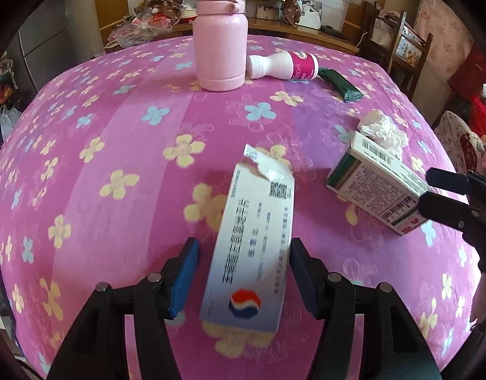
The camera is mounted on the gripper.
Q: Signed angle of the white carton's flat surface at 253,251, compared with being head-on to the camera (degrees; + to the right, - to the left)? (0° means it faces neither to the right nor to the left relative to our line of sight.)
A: 7
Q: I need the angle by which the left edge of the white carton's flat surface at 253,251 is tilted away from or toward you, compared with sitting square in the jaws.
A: 2° toward
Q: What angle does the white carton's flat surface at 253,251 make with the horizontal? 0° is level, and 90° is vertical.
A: 1°
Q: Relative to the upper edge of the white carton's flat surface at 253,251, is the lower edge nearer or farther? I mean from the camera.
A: Nearer
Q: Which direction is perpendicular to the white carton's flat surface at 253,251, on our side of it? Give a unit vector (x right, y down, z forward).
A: [0.06, -0.49, -0.87]
